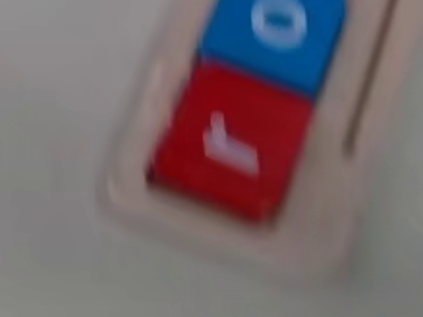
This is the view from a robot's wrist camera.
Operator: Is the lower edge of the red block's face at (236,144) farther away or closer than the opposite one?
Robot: closer
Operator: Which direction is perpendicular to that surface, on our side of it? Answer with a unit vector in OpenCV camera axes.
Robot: x=0.11, y=-0.31, z=-0.94
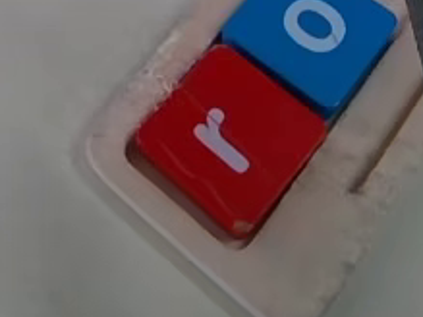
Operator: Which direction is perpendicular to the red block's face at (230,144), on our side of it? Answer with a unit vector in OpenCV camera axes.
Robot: x=0.09, y=-0.26, z=-0.96
